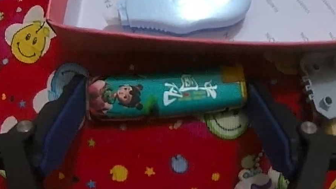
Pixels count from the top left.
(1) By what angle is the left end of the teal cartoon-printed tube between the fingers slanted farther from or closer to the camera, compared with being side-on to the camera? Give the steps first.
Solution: Ends: left x=86, y=100; right x=246, y=85
Axis, right to left (right, down, forward): x=-0.99, y=0.10, z=-0.05
Result: closer by 3°
